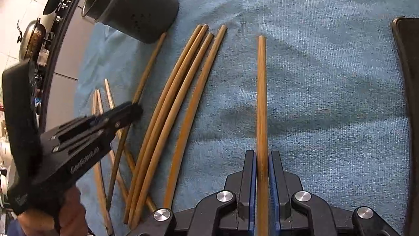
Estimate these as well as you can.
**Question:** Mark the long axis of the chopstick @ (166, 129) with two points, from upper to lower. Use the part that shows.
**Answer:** (212, 34) and (134, 229)

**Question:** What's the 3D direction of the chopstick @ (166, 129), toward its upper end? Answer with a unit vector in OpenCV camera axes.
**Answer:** [0.42, -0.90, -0.08]

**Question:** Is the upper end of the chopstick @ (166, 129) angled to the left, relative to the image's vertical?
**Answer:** no

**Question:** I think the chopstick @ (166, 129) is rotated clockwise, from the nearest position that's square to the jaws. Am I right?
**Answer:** yes

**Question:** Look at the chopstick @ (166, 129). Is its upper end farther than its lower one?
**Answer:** no

